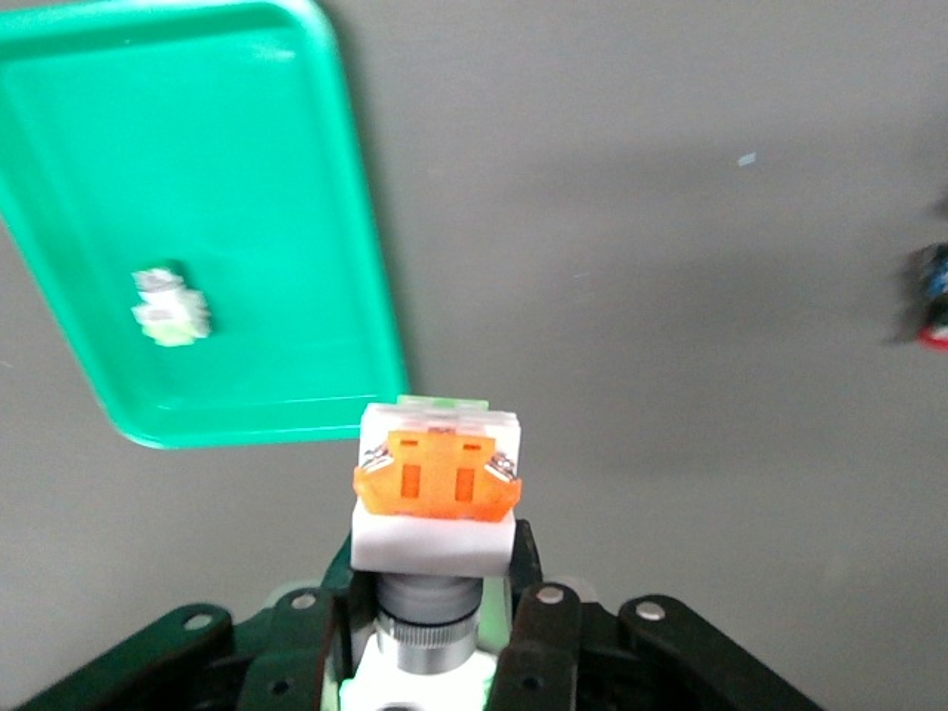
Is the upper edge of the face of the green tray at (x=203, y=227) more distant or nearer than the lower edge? nearer
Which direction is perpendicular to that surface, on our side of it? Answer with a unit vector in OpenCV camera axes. x=-0.06, y=0.49, z=-0.87
